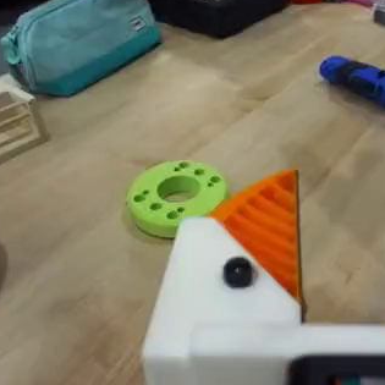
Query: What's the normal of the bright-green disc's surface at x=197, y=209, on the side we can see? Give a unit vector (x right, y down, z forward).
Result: [-0.09, -0.75, -0.65]
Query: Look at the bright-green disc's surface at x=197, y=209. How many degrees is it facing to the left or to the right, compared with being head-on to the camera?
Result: left by 7°
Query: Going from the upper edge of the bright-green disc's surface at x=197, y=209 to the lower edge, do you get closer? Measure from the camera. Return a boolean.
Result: true
